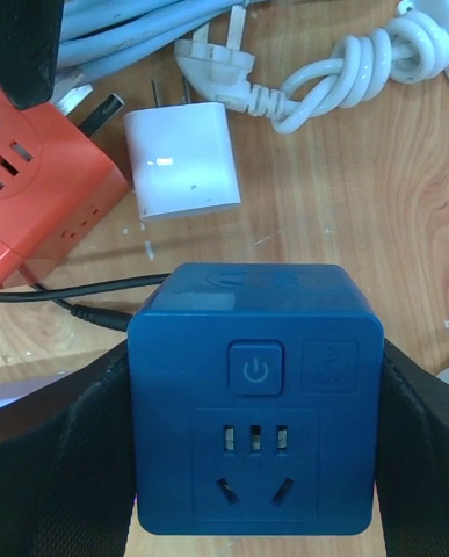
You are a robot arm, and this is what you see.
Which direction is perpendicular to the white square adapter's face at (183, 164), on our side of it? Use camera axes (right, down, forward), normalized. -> x=0.10, y=0.02, z=-0.99
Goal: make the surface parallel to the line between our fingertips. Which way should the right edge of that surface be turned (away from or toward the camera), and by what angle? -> Turn it 12° toward the camera.
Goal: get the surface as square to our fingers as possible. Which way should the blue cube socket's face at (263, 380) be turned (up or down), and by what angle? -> Turn it 39° down.
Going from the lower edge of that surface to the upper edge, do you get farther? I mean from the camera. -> No.
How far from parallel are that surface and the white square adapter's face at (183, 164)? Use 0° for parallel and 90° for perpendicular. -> 15°.
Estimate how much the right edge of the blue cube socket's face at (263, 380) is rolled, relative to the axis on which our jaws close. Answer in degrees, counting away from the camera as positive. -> 1
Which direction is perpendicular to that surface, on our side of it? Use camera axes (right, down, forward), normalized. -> x=-0.09, y=0.19, z=-0.98
